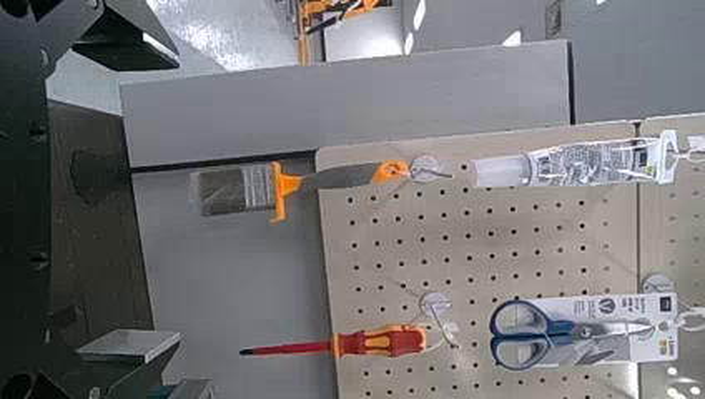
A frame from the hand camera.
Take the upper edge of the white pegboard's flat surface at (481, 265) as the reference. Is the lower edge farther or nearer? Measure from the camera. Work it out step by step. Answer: Normal (right, down, forward): [-0.03, 0.08, -1.00]
Result: farther
